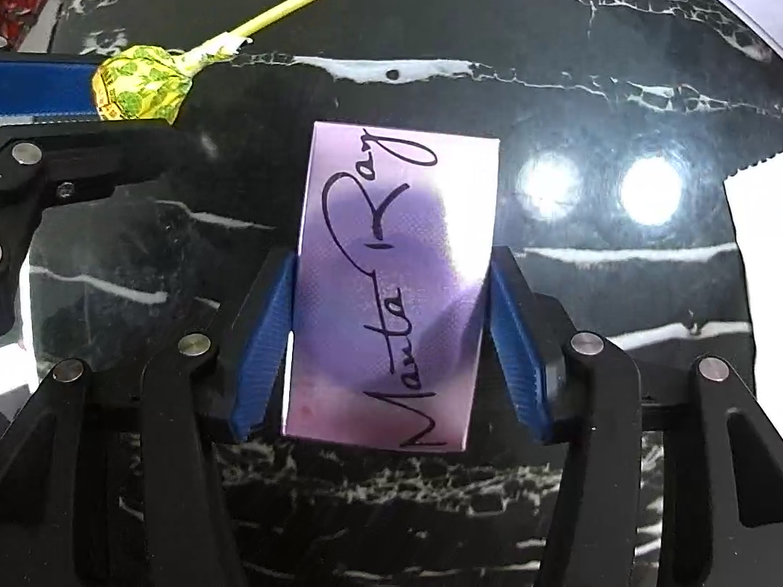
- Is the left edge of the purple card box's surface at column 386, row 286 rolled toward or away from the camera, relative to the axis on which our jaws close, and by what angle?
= 1 degree away from the camera.
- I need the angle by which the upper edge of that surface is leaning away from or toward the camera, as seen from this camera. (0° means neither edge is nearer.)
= 6 degrees toward the camera.
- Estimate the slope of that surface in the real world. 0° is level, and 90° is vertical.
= 5 degrees.
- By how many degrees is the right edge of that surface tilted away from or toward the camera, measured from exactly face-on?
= 1 degree toward the camera.
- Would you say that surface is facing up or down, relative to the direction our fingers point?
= Up.
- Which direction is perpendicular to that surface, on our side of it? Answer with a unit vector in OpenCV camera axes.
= [-0.01, 0.13, -0.99]
